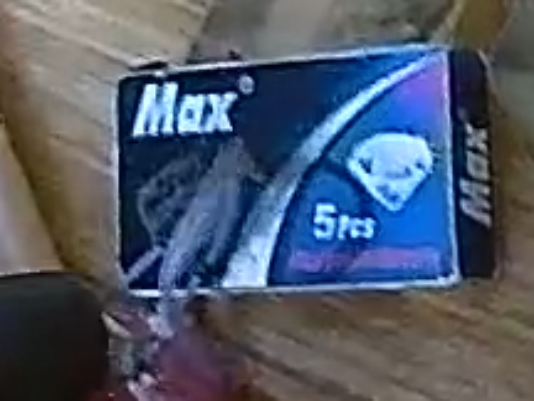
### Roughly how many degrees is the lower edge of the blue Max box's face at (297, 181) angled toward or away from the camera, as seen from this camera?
5° toward the camera.

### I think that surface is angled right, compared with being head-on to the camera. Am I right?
No.

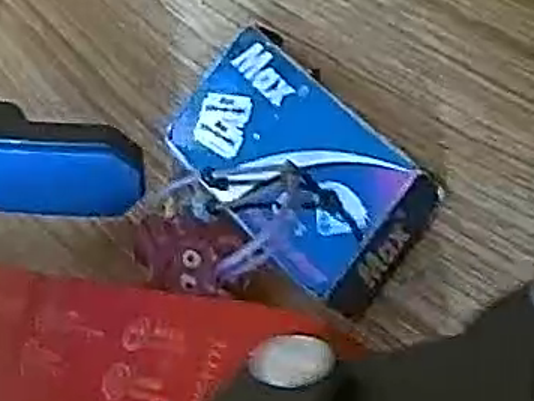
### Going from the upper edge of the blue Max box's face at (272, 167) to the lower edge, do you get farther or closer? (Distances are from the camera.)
Closer.

